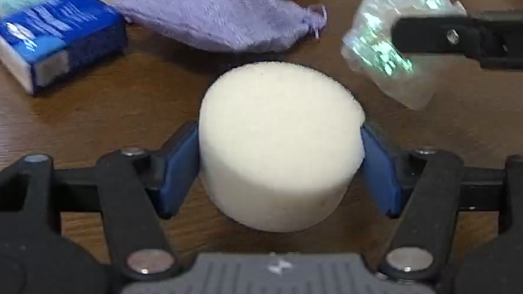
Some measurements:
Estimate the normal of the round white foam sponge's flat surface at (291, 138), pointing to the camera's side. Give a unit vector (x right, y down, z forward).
[0.08, -0.58, -0.81]
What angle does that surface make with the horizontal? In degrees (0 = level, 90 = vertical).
9°
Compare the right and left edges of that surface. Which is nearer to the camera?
left
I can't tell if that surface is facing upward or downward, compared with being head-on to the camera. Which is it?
up
